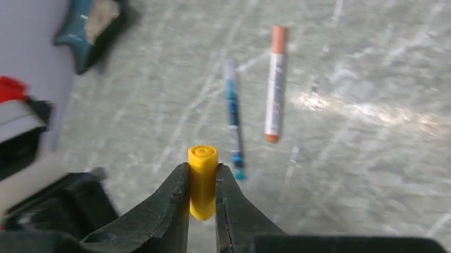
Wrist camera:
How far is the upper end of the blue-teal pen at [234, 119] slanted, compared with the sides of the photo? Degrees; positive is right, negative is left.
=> -5
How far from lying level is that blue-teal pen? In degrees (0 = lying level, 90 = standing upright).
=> 1 degree
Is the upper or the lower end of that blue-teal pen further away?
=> Upper
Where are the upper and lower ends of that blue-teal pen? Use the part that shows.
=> [229, 58] and [239, 179]
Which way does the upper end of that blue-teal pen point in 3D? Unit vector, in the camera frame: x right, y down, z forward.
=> x=-0.08, y=-0.96, z=0.29
